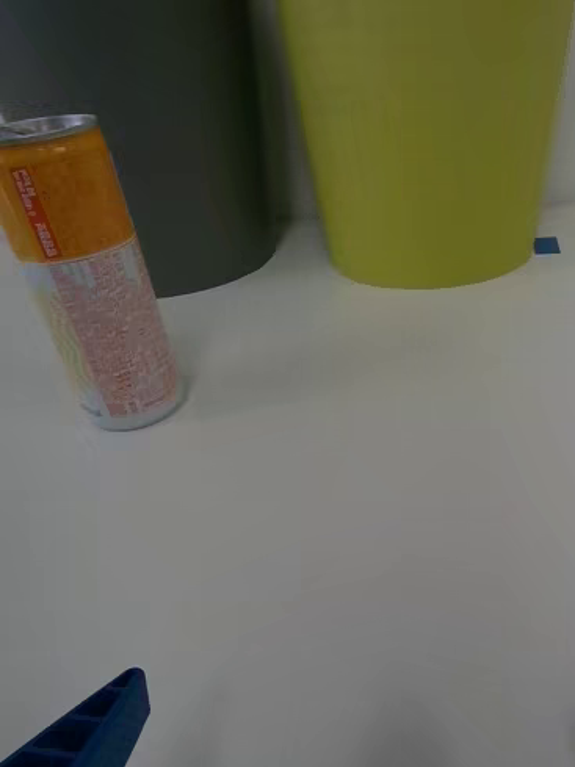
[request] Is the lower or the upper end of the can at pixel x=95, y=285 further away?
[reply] lower
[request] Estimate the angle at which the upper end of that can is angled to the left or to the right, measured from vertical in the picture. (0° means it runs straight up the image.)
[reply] 17 deg left
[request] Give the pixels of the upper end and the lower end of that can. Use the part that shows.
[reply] x=41, y=116 and x=138, y=426
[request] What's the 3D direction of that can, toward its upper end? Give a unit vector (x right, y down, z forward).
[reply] x=-0.10, y=-0.87, z=-0.49
